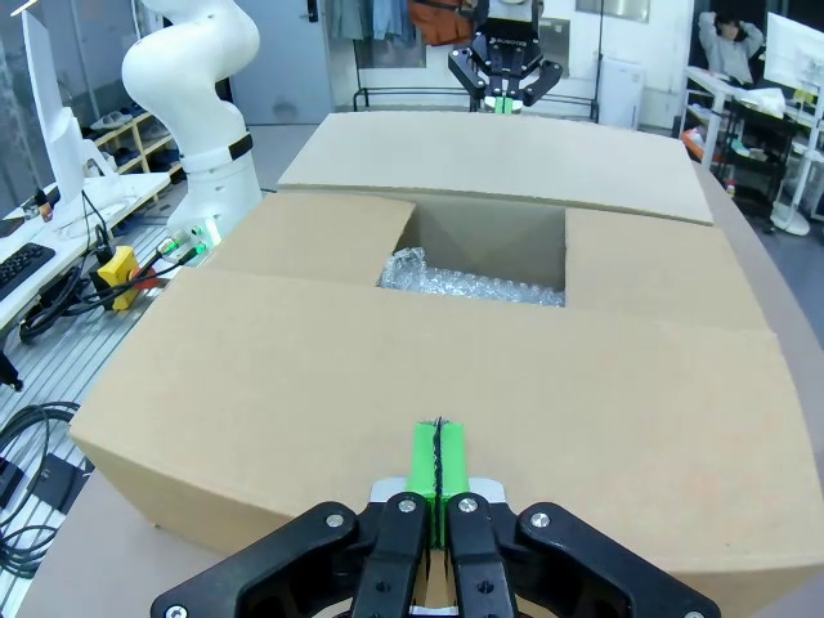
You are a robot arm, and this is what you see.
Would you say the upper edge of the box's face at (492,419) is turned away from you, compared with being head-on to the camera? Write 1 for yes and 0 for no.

1

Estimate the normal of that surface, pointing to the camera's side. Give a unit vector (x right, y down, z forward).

(-0.05, -0.73, -0.68)

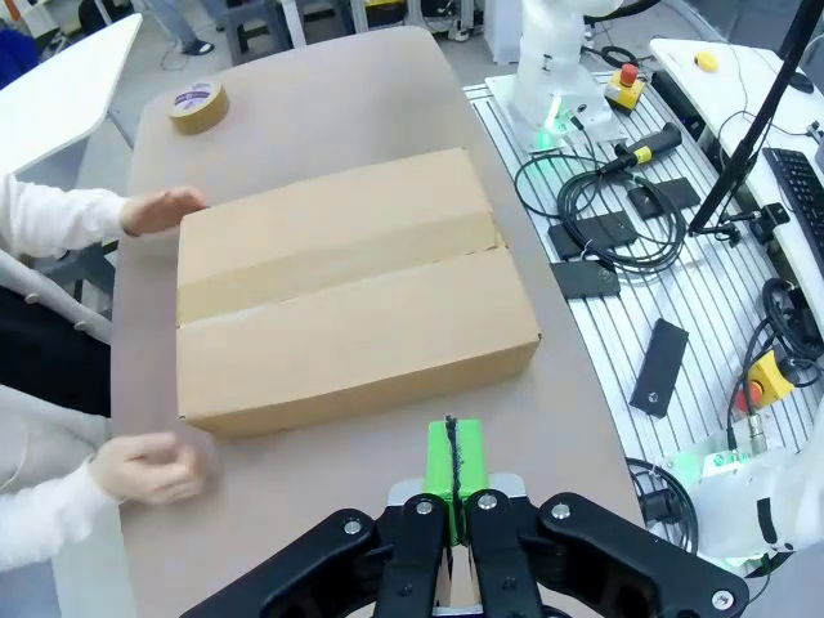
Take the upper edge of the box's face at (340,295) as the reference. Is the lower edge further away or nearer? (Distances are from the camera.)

Nearer

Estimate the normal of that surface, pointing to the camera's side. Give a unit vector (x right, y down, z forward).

(-0.05, -0.41, -0.91)

